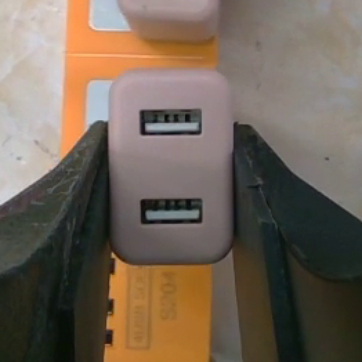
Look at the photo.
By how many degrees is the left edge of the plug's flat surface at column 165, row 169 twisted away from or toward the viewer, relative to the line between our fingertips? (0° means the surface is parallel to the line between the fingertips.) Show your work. Normal (right, down, forward): x=-0.01, y=0.14, z=-0.99
Line between the fingertips: x=1.00, y=0.01, z=-0.01
Result: 0 deg
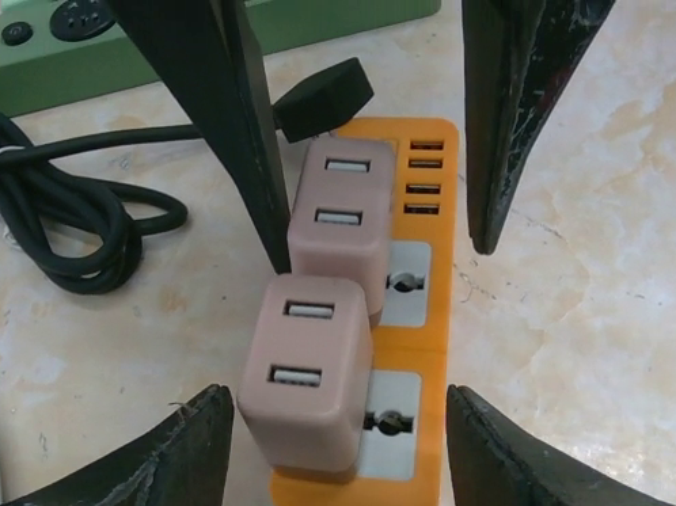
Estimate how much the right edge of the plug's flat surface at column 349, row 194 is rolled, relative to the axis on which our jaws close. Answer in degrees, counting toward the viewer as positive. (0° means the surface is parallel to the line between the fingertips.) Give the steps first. Normal (right, down, forward): x=-0.04, y=-0.64, z=-0.77
Line between the fingertips: x=1.00, y=0.00, z=0.00
Result: 2
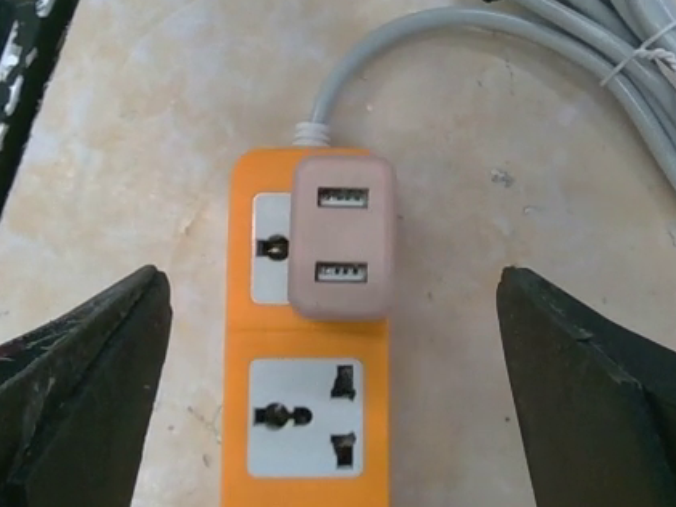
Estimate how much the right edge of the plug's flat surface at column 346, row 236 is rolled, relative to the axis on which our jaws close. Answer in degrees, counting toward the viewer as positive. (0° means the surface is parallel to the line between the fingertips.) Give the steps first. Normal (right, down, forward): x=0.02, y=-0.09, z=-1.00
Line between the fingertips: x=1.00, y=0.01, z=-0.02
Result: -2
